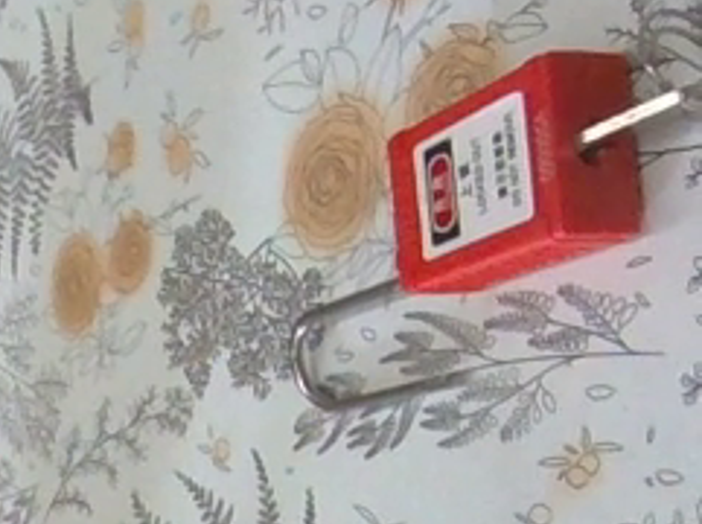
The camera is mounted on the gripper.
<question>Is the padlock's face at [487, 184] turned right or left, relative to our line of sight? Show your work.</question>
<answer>Normal (right, down, forward): [-0.77, -0.04, -0.64]
Result: Left.</answer>
